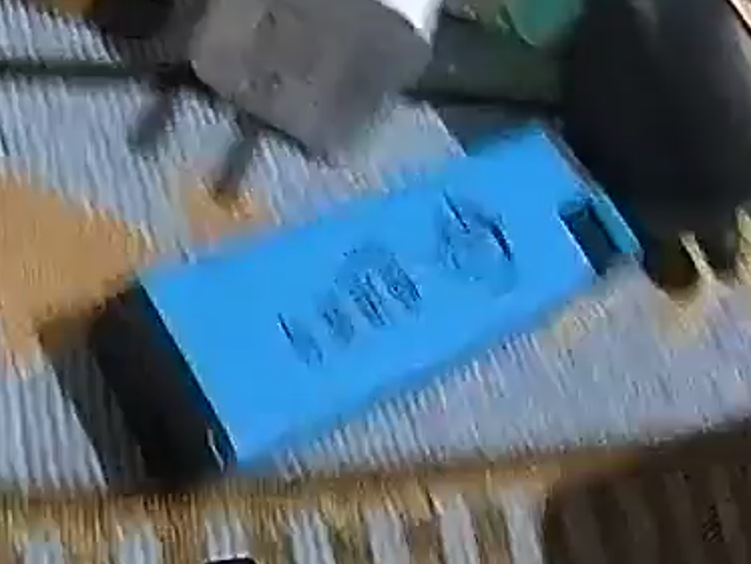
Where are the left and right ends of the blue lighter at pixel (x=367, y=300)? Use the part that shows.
(x=117, y=416) and (x=608, y=173)

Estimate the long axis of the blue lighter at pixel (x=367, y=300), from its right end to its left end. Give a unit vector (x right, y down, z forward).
(-0.67, 0.30, -0.68)

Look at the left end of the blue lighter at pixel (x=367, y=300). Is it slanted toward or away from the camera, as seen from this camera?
Toward

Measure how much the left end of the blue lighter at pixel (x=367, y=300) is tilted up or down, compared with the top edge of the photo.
Down by 26°

